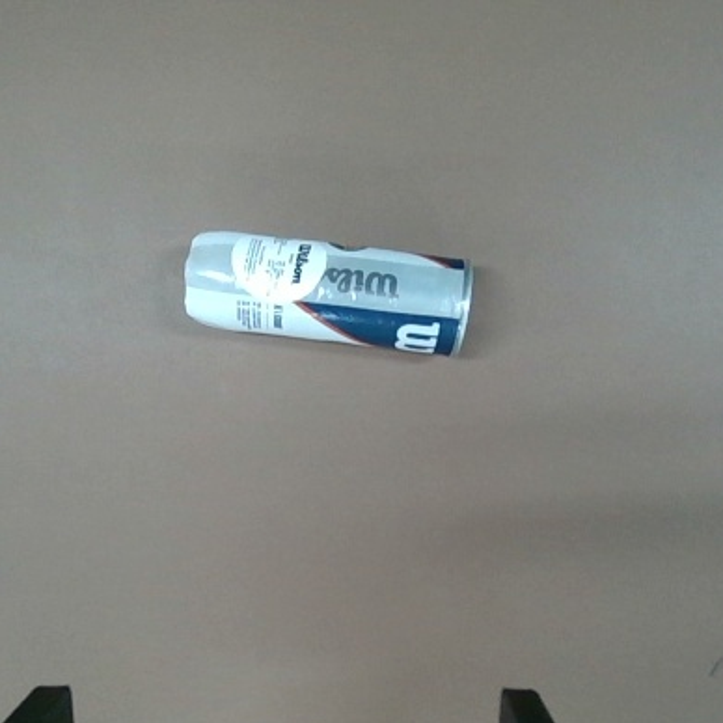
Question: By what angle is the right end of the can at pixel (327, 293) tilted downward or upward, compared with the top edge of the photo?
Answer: down by 6°

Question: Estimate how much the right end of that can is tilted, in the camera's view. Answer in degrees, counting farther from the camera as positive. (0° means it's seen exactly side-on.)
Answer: -3

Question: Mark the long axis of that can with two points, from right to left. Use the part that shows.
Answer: (469, 309) and (184, 277)

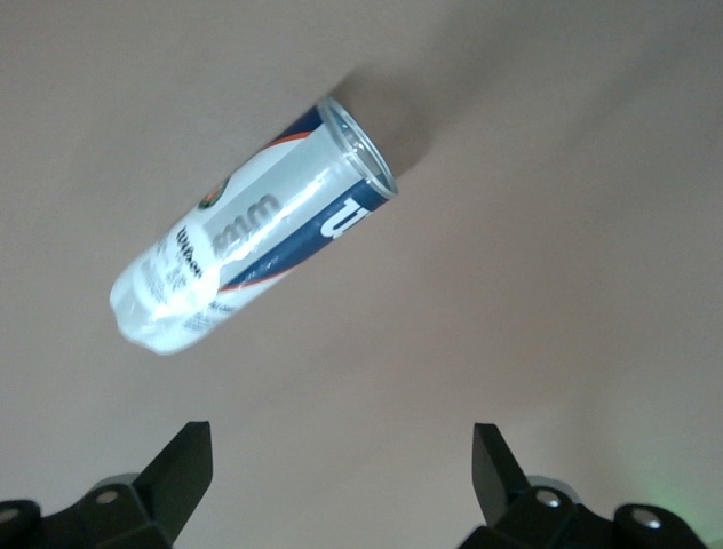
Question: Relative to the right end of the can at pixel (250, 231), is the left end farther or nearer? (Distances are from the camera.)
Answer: farther

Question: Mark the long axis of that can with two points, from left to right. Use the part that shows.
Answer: (126, 338) and (366, 133)

